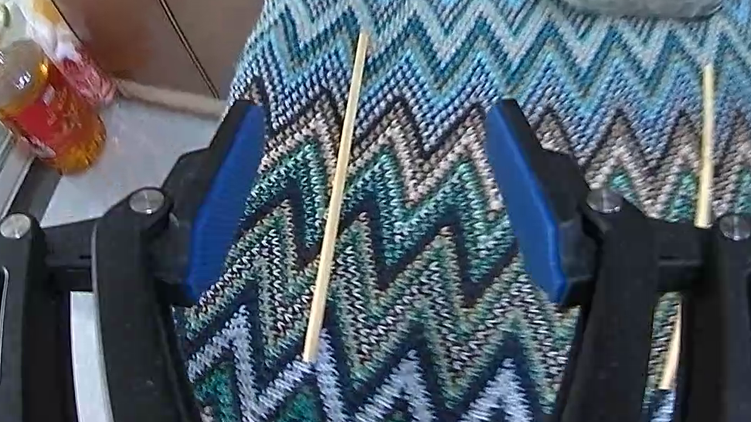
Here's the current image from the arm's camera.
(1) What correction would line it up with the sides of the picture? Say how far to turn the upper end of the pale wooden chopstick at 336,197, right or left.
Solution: turn it 10 degrees left
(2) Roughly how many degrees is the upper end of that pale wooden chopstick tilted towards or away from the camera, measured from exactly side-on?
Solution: 21 degrees away from the camera
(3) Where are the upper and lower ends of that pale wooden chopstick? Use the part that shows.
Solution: 365,29 and 308,362
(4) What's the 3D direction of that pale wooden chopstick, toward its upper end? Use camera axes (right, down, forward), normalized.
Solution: [0.12, -0.95, 0.30]
